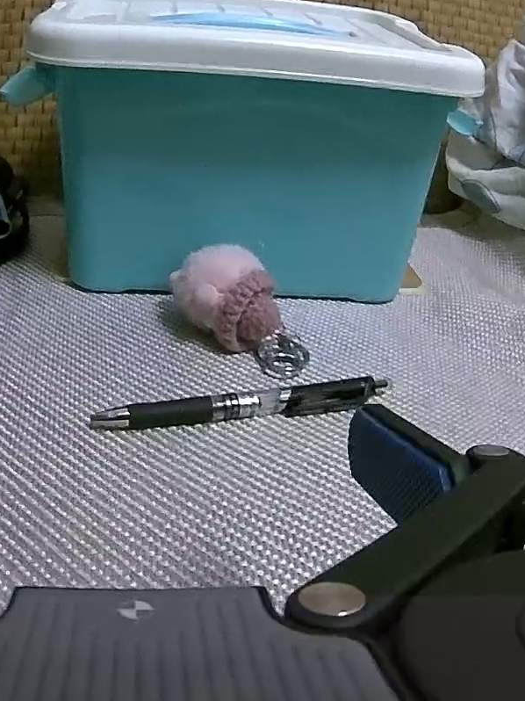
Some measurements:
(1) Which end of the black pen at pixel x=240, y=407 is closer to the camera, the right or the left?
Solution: Left.
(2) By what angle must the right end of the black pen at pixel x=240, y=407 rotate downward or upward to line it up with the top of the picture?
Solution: Turn it 6 deg down.
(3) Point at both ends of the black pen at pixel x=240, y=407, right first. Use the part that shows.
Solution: x=388, y=388 and x=90, y=420
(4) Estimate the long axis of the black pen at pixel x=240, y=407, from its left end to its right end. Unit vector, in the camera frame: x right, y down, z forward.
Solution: (0.93, -0.07, 0.35)
